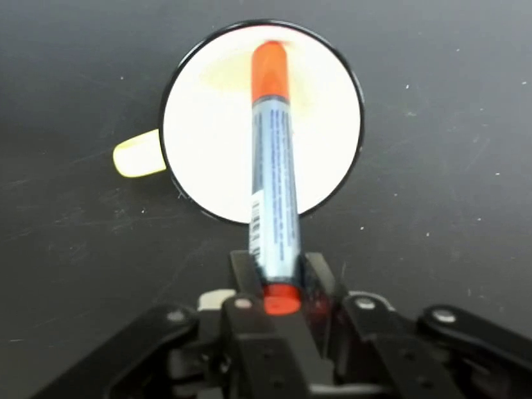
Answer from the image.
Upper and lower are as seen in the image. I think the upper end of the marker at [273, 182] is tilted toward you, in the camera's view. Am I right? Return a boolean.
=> False
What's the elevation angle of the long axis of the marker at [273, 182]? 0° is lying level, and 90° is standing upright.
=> 50°
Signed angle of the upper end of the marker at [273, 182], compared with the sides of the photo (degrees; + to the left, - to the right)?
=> 3
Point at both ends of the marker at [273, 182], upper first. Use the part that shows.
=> [266, 42] and [281, 315]
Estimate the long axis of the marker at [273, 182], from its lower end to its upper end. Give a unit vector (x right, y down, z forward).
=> x=-0.04, y=-0.84, z=0.55
